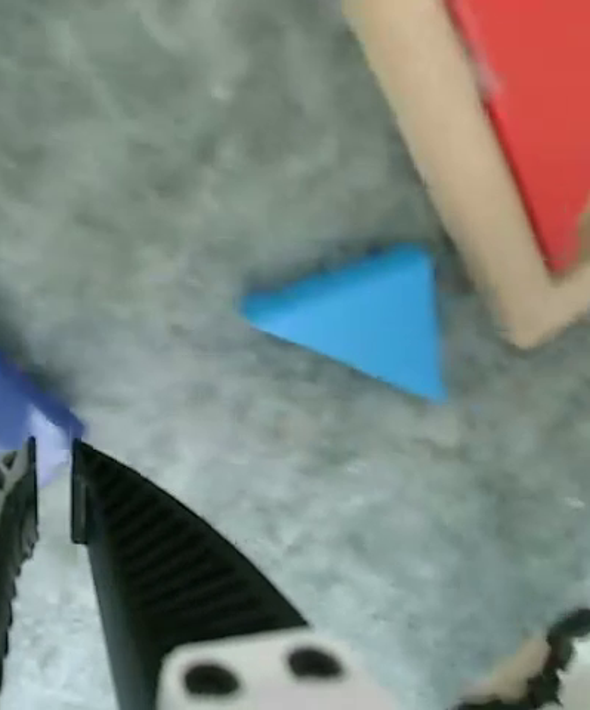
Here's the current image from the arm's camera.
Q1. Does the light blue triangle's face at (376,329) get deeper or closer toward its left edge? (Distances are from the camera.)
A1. Closer

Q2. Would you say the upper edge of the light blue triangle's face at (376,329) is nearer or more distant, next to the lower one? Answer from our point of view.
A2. Nearer

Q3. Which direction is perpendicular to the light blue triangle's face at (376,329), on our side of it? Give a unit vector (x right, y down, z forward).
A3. x=0.40, y=0.48, z=-0.78

